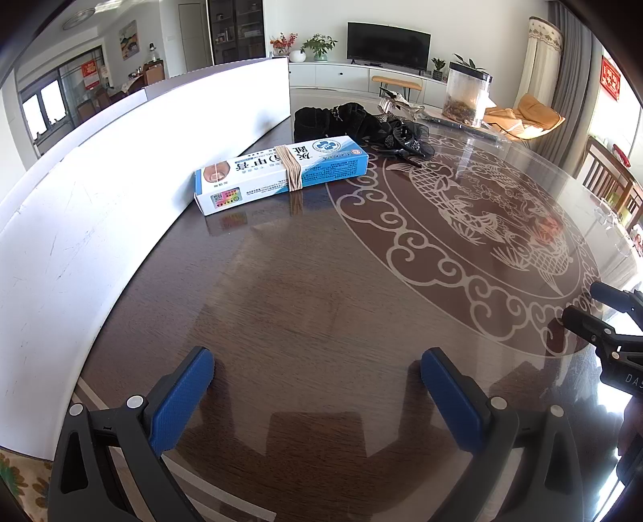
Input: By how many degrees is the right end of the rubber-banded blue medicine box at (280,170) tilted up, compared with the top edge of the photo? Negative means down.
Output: 15
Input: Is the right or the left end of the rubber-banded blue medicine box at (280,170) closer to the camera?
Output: left
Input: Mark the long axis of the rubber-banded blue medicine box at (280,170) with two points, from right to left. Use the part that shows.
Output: (367,151) and (194,198)
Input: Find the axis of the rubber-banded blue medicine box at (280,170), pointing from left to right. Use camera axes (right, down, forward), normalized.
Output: (0.91, -0.33, 0.24)
